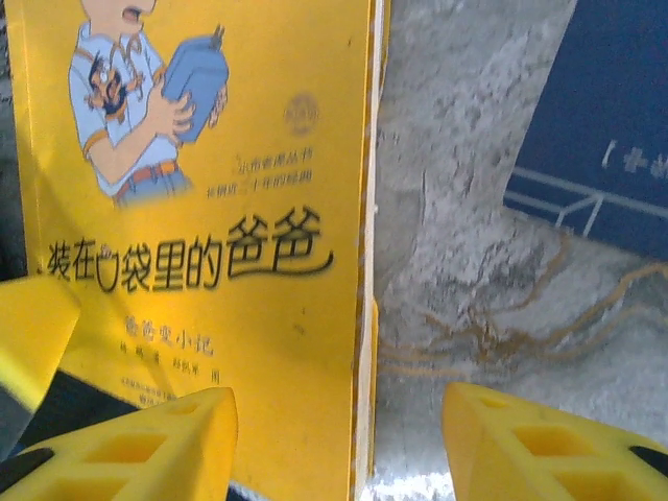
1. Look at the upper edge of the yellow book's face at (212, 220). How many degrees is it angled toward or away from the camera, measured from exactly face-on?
Toward by 2 degrees
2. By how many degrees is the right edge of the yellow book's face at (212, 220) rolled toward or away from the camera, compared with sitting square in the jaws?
Toward by 26 degrees
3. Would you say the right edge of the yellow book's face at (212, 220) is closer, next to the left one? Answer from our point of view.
Yes
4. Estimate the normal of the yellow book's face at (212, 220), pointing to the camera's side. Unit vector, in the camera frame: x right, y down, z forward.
(-0.44, 0.09, -0.89)
